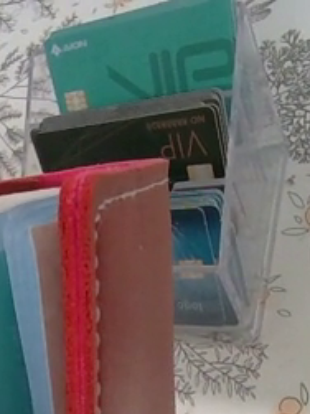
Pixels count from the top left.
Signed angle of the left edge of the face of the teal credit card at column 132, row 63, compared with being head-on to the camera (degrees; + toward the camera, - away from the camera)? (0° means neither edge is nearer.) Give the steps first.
Normal (right, down, forward): (-0.42, 0.31, -0.85)
Result: -27
